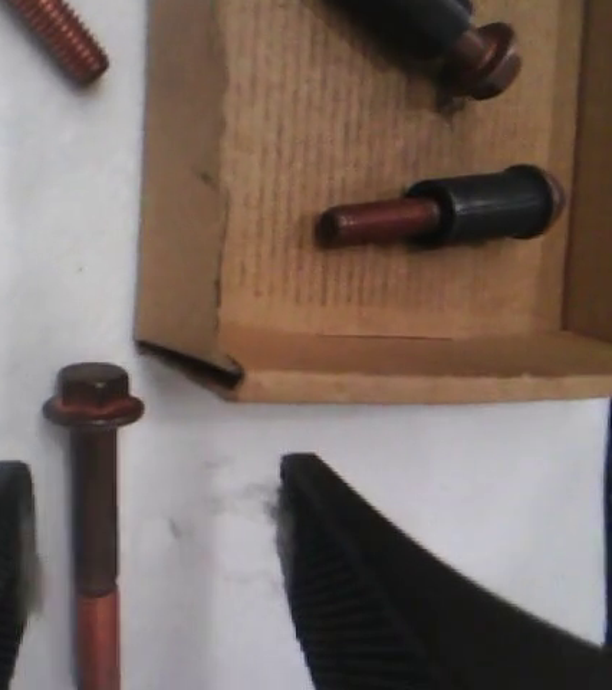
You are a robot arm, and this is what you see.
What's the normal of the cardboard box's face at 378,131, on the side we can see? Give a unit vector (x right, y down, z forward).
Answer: x=0.63, y=0.11, z=-0.77
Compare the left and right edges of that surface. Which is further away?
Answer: The right edge
